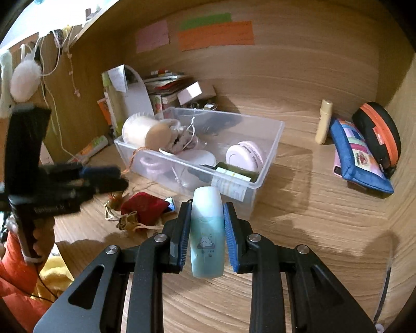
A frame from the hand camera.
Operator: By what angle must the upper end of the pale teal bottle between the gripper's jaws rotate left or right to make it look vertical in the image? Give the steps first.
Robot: Ends: upper (208, 186); lower (207, 278)
Result: turn it left by 1 degree
